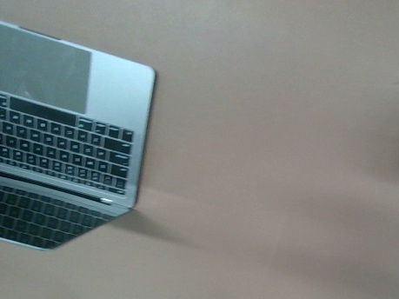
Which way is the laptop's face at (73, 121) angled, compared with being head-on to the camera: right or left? Left
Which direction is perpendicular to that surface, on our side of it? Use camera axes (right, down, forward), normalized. [-0.22, 0.16, -0.96]
